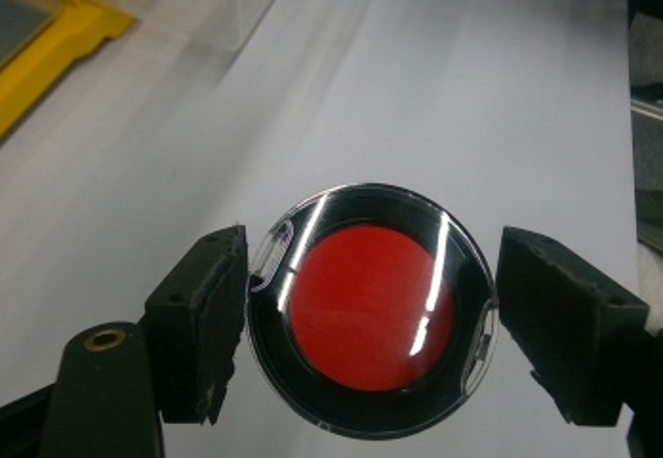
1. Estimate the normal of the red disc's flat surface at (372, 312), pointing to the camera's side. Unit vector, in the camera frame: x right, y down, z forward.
[0.08, -0.33, -0.94]
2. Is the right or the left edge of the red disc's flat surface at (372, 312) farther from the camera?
right
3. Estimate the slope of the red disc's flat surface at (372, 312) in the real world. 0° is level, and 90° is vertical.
8°
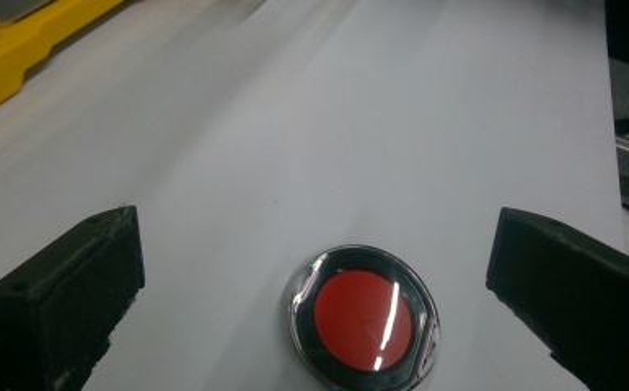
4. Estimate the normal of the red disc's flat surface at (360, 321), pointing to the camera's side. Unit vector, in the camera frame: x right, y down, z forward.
[0.17, -0.55, -0.82]
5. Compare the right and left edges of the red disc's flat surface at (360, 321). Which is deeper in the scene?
right
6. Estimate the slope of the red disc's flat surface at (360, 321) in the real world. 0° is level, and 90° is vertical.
2°
